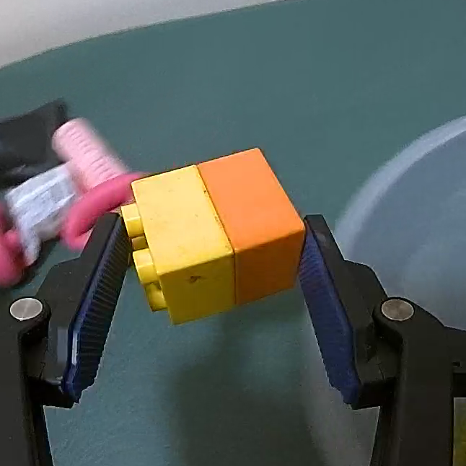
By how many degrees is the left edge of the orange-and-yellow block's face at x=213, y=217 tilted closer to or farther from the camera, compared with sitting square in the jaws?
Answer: 5 degrees farther from the camera
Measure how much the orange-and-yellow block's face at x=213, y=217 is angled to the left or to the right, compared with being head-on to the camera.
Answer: 5 degrees to the left
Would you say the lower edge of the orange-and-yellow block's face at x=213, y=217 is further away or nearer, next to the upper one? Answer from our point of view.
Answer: nearer
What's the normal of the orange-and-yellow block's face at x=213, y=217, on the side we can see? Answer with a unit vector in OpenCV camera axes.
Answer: x=-0.04, y=-0.47, z=-0.88
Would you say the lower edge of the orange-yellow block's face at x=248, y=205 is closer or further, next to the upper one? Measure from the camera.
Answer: closer
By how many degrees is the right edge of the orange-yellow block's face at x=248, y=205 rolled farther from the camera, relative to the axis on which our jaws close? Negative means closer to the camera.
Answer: -5
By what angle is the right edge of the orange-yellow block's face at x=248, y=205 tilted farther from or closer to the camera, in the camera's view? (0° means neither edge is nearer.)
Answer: 1 degree closer to the camera
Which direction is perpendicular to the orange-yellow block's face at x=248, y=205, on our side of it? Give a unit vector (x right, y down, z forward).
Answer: x=-0.04, y=-0.48, z=-0.88
